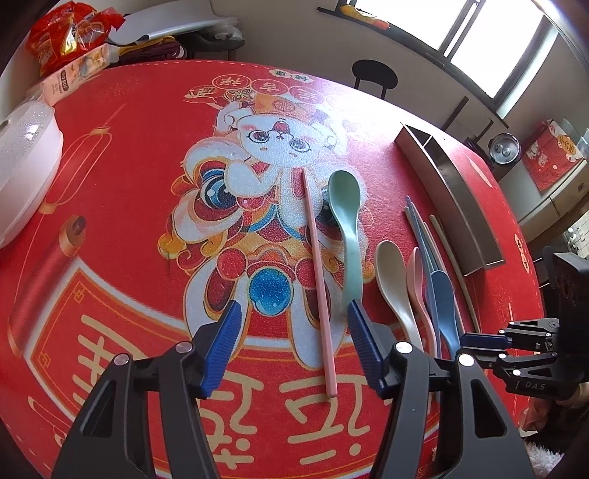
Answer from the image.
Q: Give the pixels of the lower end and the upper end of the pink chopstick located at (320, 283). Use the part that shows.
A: (332, 397) and (303, 168)
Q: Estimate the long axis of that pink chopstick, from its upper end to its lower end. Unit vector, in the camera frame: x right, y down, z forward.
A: [0.08, 0.87, -0.49]
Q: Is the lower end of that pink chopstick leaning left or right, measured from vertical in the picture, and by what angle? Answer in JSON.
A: {"direction": "right", "degrees": 7}
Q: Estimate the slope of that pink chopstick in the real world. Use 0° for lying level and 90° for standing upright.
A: 1 degree
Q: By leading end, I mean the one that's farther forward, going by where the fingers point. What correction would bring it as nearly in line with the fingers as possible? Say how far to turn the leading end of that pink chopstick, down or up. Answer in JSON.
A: {"turn": "down", "degrees": 47}
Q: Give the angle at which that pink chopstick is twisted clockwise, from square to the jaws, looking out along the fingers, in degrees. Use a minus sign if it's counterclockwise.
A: -6
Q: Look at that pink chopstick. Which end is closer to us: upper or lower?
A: Lower
